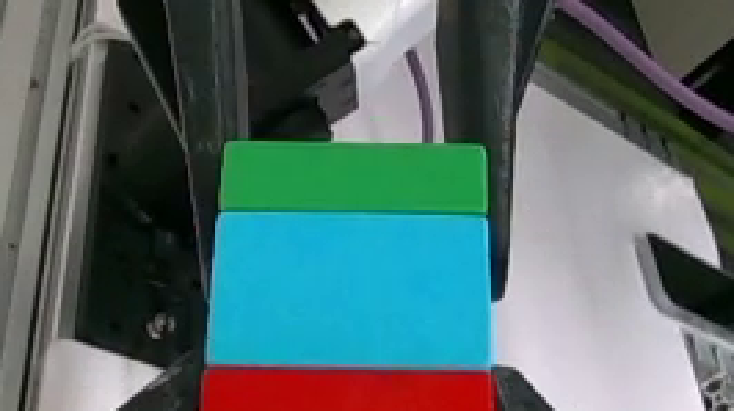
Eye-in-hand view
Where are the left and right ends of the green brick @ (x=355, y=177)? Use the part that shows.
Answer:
(x=222, y=176) and (x=487, y=179)
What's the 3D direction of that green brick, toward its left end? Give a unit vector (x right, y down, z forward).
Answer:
(-1.00, -0.01, 0.02)
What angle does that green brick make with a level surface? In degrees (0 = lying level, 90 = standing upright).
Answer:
38 degrees
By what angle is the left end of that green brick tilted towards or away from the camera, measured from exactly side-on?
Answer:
Away by 2 degrees
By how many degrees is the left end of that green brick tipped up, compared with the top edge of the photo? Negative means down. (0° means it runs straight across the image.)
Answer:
1
